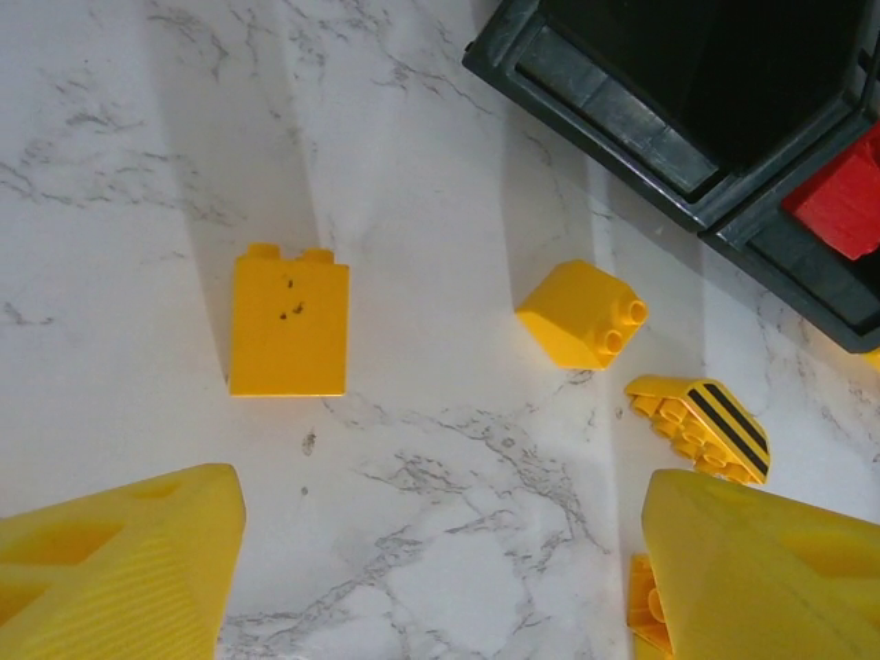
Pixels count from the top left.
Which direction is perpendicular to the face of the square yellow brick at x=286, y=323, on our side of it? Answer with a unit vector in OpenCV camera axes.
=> (0.39, -0.02, -0.92)
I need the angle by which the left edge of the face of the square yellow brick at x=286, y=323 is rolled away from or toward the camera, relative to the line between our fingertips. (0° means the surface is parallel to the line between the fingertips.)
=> 24° toward the camera.
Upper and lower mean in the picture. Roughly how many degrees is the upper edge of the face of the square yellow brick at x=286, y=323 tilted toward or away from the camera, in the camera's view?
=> 2° away from the camera.
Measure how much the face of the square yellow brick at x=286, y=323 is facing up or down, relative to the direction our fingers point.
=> 31° up.
